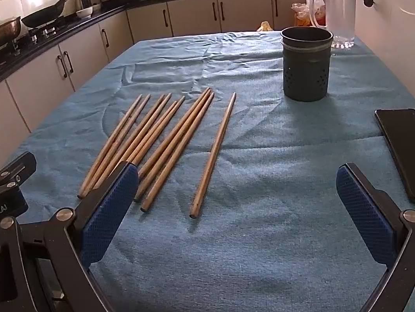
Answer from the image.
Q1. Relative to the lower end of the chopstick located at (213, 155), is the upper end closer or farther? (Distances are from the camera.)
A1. Farther

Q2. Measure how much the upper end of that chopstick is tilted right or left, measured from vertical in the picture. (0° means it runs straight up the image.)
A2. Right by 19 deg

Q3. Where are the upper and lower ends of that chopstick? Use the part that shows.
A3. (235, 92) and (192, 218)

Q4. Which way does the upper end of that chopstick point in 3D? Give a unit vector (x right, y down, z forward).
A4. (0.26, -0.68, 0.68)

